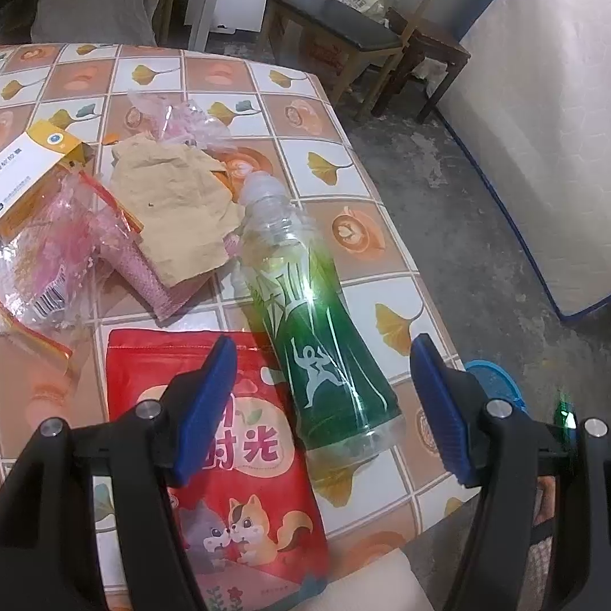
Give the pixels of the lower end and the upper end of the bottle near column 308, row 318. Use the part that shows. column 366, row 461 and column 254, row 172
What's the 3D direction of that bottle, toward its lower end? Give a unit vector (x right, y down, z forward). x=0.34, y=0.87, z=-0.35
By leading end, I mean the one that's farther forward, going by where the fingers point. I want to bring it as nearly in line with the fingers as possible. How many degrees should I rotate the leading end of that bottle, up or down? Turn it down by 45°
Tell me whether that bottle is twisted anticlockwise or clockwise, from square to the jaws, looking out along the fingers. Anticlockwise
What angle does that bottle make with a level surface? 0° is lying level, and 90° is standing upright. 3°
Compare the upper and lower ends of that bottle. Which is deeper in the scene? The upper end
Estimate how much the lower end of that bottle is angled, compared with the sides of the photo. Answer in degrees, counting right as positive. 21
